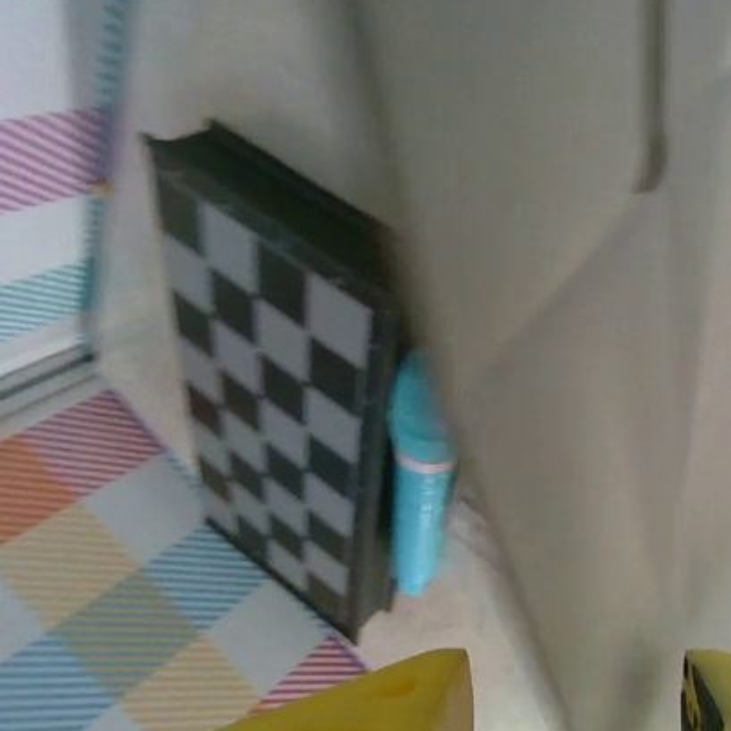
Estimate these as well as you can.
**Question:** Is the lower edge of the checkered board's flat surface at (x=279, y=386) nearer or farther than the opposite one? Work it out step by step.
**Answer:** Normal (right, down, forward): x=-0.69, y=0.45, z=-0.56
Result: Farther

